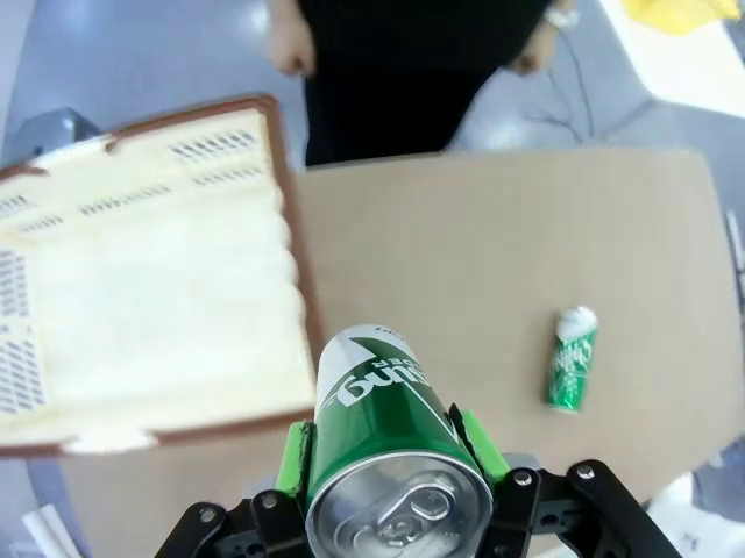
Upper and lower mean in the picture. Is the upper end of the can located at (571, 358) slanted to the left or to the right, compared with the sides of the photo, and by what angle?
To the right by 10°
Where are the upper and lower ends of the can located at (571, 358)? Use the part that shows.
(580, 306) and (561, 410)
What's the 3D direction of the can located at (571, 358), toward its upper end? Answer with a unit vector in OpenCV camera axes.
(0.22, -0.96, 0.18)
